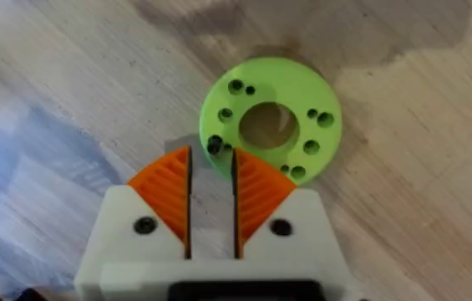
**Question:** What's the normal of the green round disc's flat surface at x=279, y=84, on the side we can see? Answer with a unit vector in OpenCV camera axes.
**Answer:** x=-0.05, y=0.34, z=-0.94

